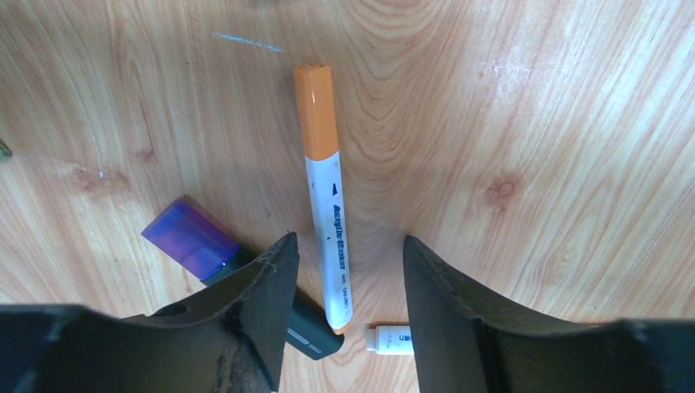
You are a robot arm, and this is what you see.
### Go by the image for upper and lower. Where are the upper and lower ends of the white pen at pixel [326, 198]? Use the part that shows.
[309, 64] and [343, 331]

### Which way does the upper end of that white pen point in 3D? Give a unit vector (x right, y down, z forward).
x=-0.08, y=-0.87, z=-0.50

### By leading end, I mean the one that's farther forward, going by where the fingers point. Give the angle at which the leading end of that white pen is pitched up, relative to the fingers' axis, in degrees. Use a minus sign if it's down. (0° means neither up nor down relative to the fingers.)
69

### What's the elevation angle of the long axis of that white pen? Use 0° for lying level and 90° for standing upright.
0°

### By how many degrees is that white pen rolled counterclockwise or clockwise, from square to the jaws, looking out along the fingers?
counterclockwise by 5°

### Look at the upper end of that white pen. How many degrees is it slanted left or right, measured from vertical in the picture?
left by 7°

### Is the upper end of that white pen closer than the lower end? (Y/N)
Y

